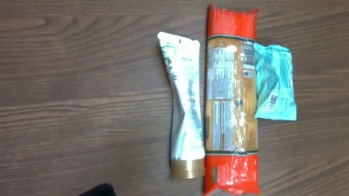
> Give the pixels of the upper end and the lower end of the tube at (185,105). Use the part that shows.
(181,32) and (189,178)
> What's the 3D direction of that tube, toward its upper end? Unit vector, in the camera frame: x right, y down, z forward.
[-0.05, -0.98, 0.17]
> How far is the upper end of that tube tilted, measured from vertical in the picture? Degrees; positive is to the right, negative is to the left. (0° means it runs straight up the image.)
-3
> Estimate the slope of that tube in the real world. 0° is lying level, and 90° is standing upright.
1 degree
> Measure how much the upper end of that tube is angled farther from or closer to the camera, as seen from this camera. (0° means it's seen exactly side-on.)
8 degrees farther
